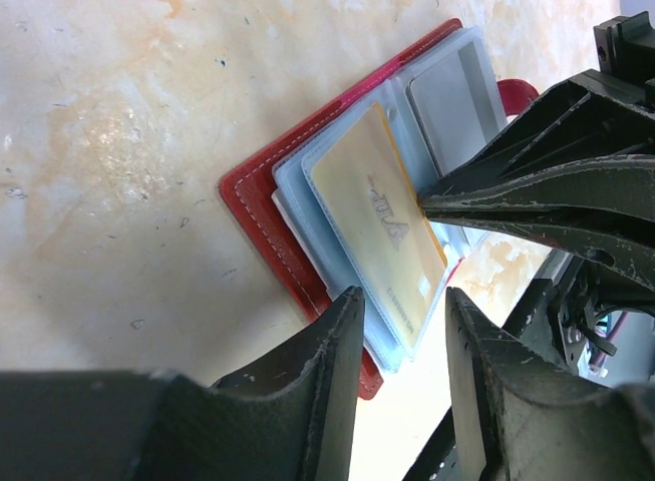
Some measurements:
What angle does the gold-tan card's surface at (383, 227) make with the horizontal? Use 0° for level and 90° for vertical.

5°.

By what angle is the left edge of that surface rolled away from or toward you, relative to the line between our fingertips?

Toward me by 55°.

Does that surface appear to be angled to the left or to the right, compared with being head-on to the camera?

To the right.

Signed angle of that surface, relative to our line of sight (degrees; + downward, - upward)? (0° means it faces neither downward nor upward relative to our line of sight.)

-3

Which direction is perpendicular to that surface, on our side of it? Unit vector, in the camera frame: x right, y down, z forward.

x=0.71, y=-0.02, z=-0.70

